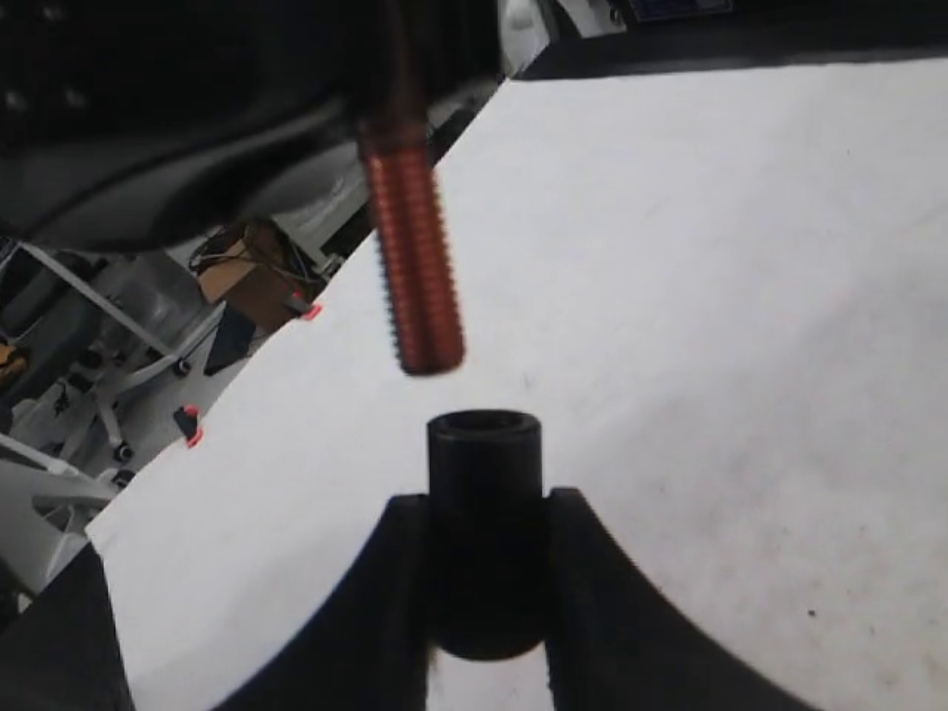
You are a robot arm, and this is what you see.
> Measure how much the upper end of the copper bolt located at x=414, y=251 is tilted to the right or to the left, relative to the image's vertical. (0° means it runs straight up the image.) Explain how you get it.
Ends: upper x=387, y=122; lower x=439, y=373
Result: 12 degrees to the left
